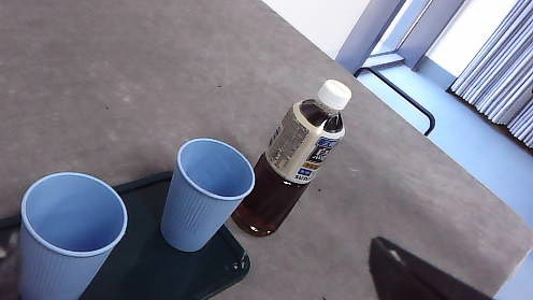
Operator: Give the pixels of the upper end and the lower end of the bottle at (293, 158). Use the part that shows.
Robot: (336, 80) and (250, 234)
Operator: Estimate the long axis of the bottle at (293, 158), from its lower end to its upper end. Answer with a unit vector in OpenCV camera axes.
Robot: [0.35, -0.71, -0.61]
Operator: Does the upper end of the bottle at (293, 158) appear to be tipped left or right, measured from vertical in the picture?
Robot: Right.
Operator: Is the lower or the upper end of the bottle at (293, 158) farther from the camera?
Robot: Lower.
